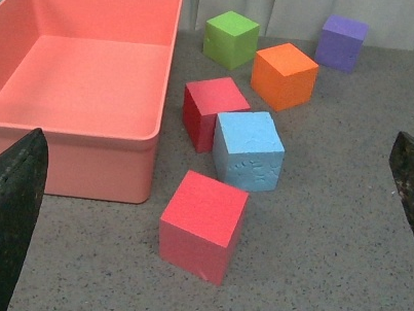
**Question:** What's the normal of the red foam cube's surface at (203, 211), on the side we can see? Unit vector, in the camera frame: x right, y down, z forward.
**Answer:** (0.08, -0.70, -0.71)

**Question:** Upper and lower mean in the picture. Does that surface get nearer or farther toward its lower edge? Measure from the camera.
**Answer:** nearer

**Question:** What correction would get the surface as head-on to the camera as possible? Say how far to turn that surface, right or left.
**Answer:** turn it 6° left

